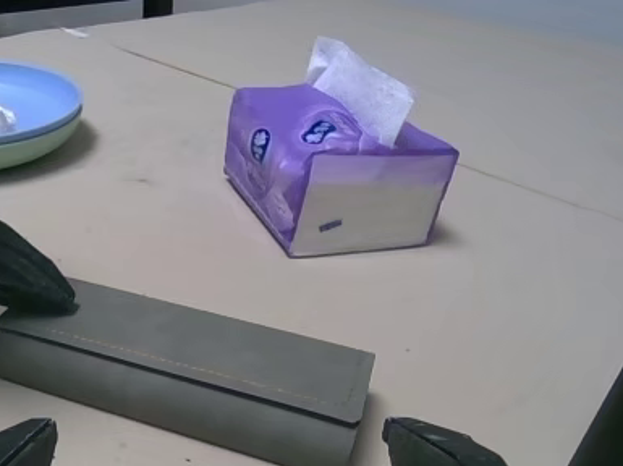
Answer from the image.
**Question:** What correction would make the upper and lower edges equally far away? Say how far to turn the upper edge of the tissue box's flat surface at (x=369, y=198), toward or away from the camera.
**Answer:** turn it away from the camera by 27 deg

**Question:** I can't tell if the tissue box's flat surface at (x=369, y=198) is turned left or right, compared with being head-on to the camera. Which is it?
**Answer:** right

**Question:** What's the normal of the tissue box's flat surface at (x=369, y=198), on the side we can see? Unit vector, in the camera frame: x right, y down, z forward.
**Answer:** (0.41, 0.44, -0.80)

